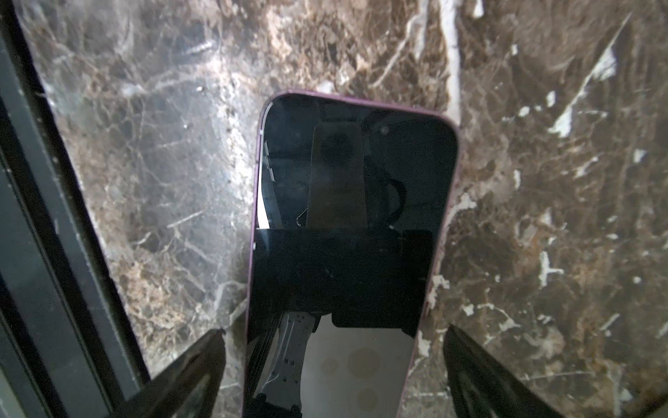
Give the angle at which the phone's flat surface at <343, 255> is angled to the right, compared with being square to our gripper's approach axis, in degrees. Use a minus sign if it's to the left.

0

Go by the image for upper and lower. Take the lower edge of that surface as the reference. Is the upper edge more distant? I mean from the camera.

No.

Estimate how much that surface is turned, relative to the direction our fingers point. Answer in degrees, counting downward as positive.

-15

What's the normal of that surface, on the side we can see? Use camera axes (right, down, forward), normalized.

x=0.01, y=0.21, z=-0.98

